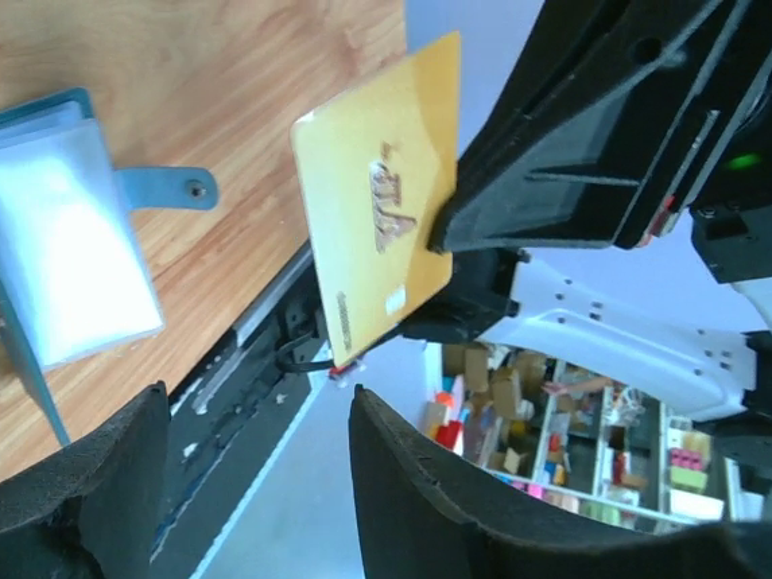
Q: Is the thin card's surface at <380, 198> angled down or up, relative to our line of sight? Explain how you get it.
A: Normal (right, down, forward): x=0.73, y=0.44, z=-0.52
Result: Down.
